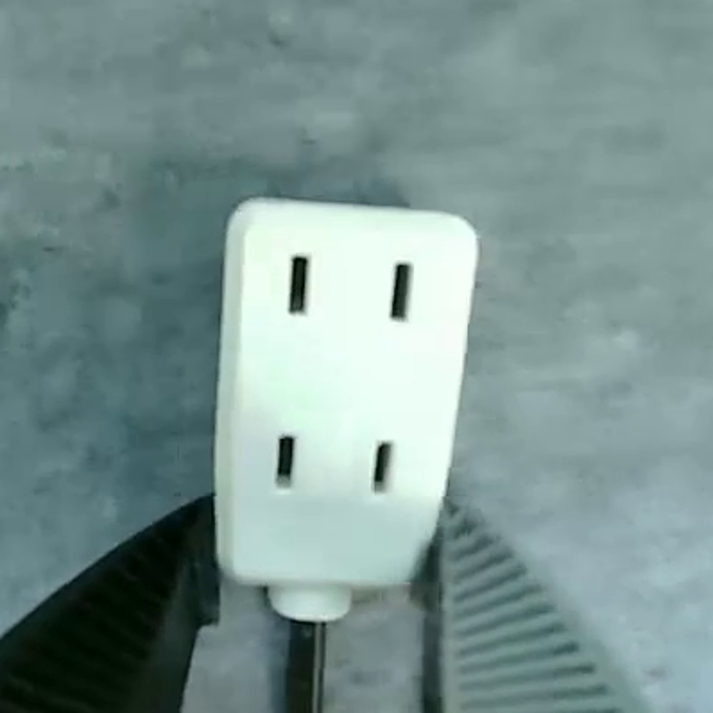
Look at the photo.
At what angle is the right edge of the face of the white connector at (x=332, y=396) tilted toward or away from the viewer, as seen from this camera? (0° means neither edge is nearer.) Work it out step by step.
Normal (right, down, forward): x=0.13, y=0.30, z=-0.94
Result: 6 degrees away from the viewer

